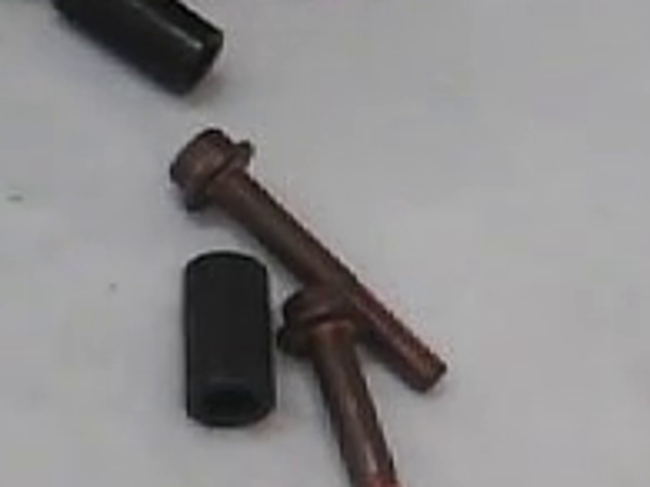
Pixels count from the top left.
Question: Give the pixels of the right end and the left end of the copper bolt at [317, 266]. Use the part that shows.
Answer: [440, 380] and [187, 145]

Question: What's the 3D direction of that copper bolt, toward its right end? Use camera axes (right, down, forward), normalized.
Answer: (0.71, 0.67, -0.21)

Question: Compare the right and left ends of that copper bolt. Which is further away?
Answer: The left end.

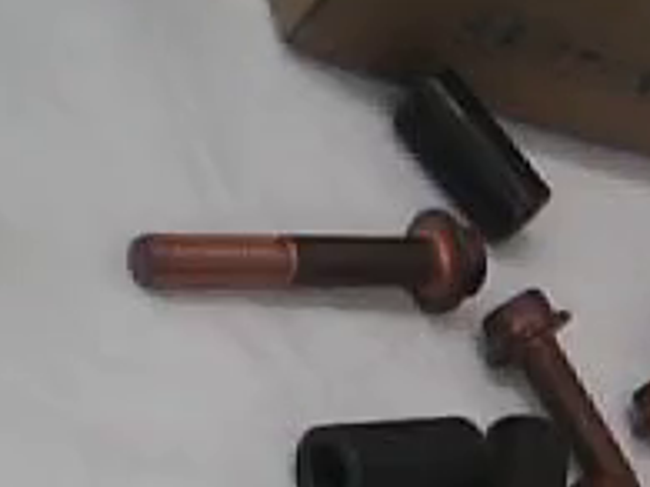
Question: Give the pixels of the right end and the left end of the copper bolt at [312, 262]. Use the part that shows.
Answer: [485, 261] and [128, 263]

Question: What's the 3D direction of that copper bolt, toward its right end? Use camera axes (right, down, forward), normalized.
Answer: (0.81, -0.03, 0.59)

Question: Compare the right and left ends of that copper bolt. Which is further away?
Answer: The right end.

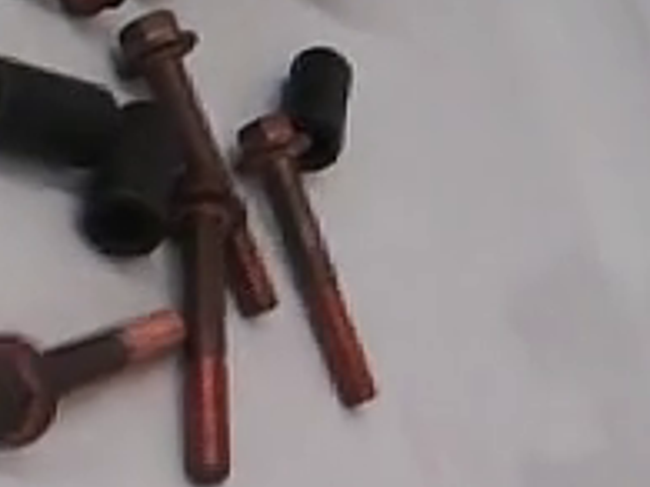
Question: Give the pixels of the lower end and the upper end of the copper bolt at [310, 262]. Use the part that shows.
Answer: [361, 404] and [259, 118]

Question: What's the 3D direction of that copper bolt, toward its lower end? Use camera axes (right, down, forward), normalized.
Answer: (0.34, 0.92, -0.20)

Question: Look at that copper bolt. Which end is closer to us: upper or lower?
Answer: The lower end.

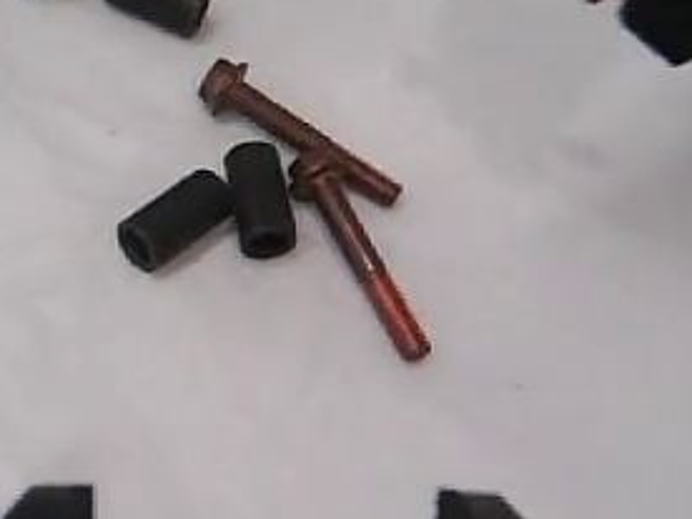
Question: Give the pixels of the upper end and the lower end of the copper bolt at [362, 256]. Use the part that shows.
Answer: [305, 153] and [420, 359]

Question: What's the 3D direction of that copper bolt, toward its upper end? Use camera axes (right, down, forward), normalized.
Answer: (-0.46, -0.83, 0.32)

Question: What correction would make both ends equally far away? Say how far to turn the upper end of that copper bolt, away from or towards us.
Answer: Turn it 18 degrees towards us.

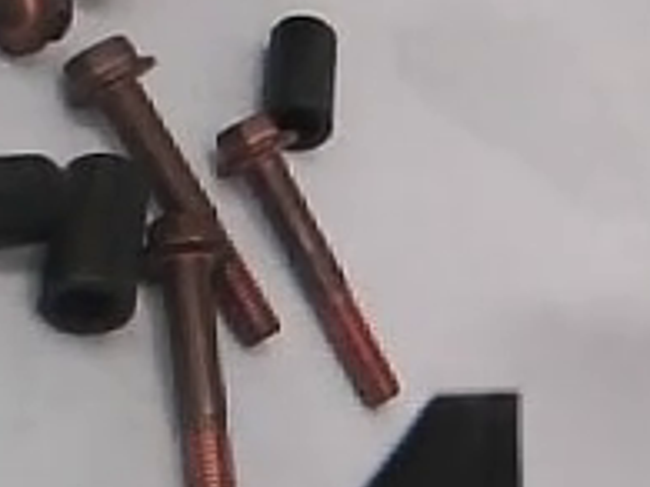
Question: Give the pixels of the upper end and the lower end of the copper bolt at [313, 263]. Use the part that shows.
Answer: [241, 125] and [385, 403]

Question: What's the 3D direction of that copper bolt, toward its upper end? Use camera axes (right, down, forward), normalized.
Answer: (-0.46, -0.89, 0.05)

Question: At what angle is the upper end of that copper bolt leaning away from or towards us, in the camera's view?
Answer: 3 degrees away from us.

